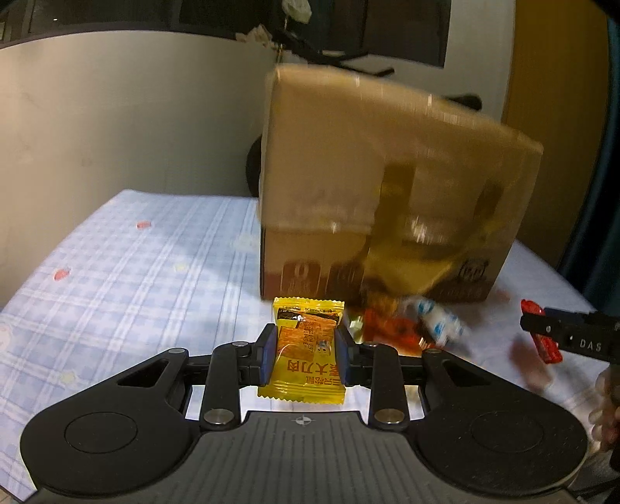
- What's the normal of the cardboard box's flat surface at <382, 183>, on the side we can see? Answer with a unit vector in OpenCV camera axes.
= x=0.09, y=0.54, z=-0.84
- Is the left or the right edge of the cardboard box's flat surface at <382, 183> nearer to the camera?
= The left edge
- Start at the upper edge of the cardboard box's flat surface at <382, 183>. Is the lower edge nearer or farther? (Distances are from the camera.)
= Farther
